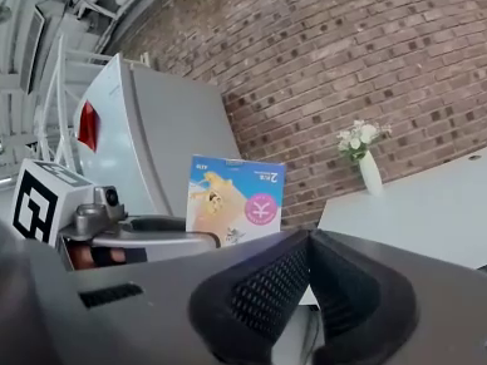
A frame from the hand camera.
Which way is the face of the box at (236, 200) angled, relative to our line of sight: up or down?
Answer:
down
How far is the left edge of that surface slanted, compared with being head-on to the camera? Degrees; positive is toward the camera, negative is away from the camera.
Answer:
-4
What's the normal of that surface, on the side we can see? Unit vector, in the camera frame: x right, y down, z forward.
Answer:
(-0.04, 0.13, -0.99)
